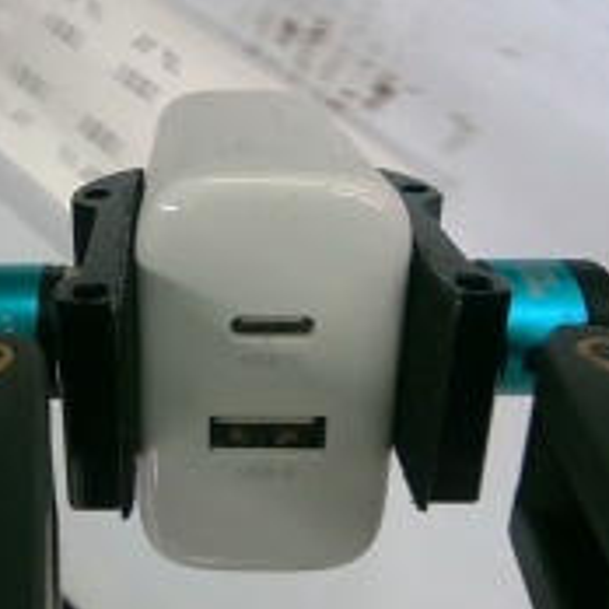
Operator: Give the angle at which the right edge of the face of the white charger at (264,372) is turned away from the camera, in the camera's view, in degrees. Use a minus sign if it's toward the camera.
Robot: 6
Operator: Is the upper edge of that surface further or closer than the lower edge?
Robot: Closer
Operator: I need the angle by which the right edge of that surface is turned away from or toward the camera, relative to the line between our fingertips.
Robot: Toward the camera by 1°
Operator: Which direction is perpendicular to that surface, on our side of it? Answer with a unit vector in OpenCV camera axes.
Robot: [0.14, 0.40, -0.91]
